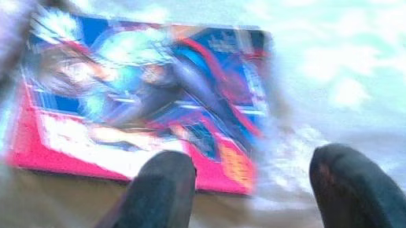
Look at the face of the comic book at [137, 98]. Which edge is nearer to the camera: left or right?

Right.

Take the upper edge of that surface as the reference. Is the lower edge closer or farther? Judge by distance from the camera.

Closer.

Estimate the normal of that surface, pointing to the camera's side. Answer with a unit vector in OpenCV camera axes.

[-0.15, -0.36, -0.92]

